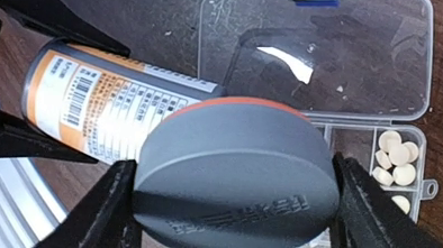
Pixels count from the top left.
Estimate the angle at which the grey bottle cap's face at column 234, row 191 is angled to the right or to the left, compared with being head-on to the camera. 2 degrees right
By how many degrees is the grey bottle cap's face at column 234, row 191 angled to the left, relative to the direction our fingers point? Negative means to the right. -1
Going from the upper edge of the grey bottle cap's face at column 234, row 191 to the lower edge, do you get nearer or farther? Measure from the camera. farther
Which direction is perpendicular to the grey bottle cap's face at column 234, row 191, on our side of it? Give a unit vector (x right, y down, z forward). (0.00, 0.61, -0.79)
